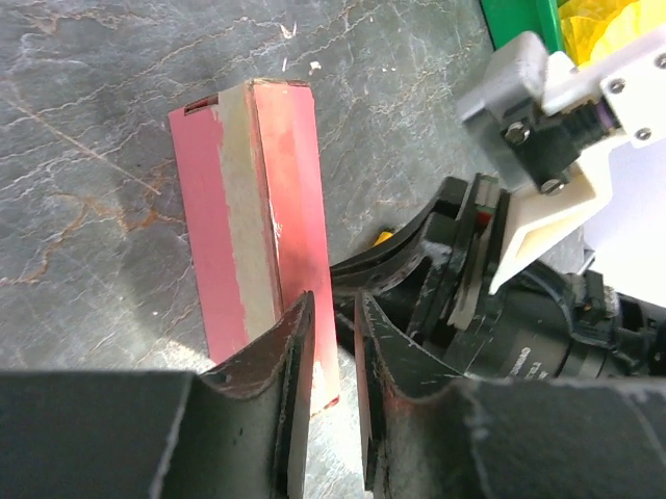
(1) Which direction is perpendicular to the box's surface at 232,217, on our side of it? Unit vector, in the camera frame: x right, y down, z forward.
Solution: x=-0.75, y=0.23, z=-0.62
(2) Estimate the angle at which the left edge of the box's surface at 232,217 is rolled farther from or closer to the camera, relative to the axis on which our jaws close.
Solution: 48 degrees farther
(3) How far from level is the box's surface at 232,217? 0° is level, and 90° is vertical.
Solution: 88 degrees
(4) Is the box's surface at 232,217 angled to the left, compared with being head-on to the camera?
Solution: yes
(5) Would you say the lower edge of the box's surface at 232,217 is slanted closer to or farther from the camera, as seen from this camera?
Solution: farther
